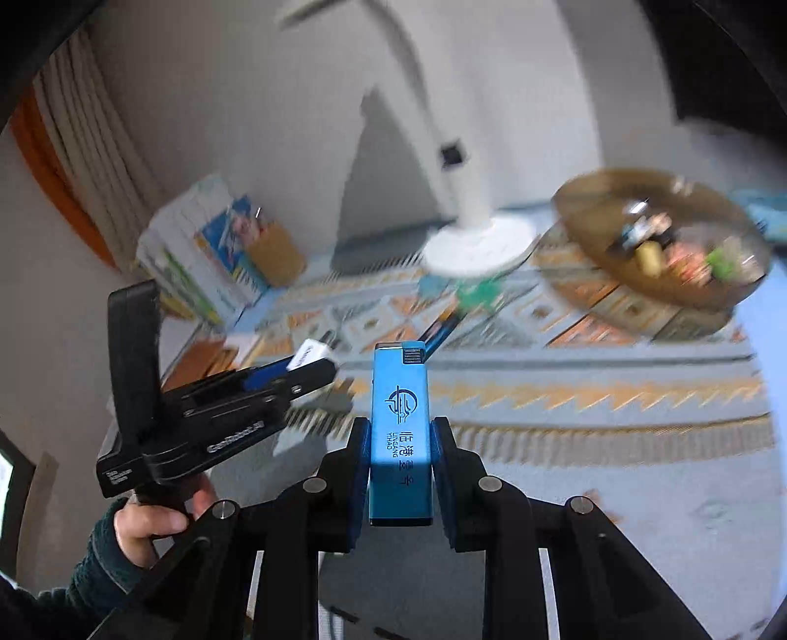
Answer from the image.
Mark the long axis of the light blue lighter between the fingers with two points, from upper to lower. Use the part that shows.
<396, 341> and <405, 526>

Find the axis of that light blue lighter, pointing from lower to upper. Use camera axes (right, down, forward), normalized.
x=-0.03, y=-0.75, z=0.66

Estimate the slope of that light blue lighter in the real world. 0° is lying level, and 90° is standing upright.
9 deg

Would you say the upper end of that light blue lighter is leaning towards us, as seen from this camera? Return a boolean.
false

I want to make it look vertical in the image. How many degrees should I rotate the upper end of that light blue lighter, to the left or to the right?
turn it to the right by 3 deg

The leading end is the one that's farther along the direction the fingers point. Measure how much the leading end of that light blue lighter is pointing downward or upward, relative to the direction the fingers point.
upward by 39 deg

